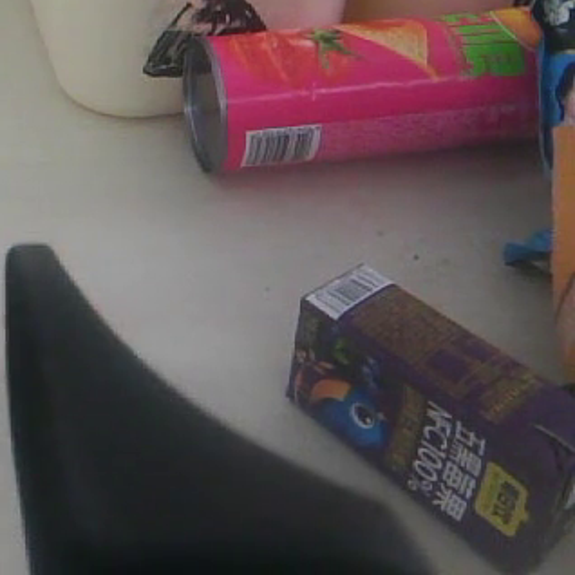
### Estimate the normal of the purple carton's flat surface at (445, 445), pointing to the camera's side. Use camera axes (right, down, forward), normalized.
x=-0.67, y=0.46, z=-0.58

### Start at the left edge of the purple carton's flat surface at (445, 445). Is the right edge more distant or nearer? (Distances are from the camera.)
nearer

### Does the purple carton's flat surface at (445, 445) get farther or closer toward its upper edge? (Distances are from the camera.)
closer

